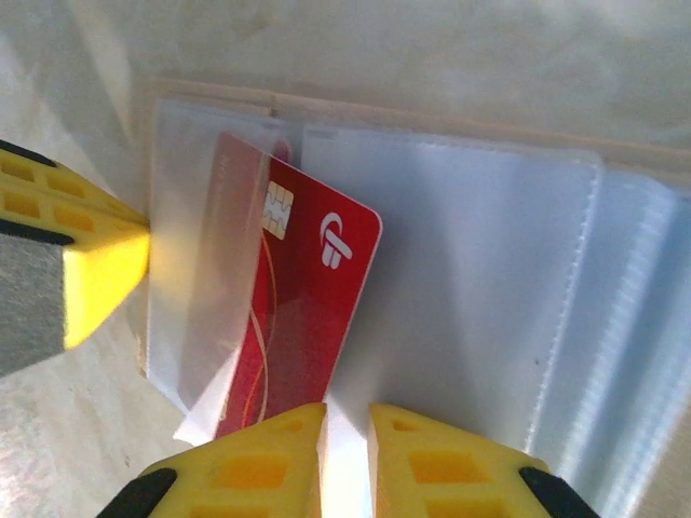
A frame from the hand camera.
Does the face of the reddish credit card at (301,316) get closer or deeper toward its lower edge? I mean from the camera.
deeper
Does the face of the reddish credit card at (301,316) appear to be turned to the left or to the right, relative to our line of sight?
left
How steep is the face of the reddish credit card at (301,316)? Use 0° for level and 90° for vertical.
4°
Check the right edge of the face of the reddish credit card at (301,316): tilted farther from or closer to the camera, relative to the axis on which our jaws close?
closer
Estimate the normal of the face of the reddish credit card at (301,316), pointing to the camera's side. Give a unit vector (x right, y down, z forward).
x=-0.63, y=0.10, z=-0.77
